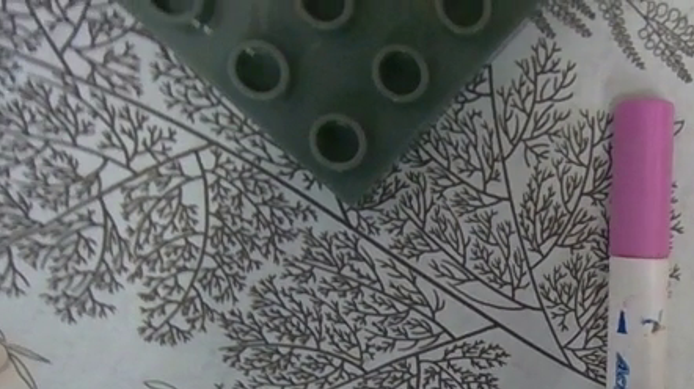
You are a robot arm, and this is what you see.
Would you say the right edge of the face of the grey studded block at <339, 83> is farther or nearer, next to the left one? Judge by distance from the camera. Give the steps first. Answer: Normal (right, down, forward): (-0.17, -0.03, -0.99)
Result: Nearer
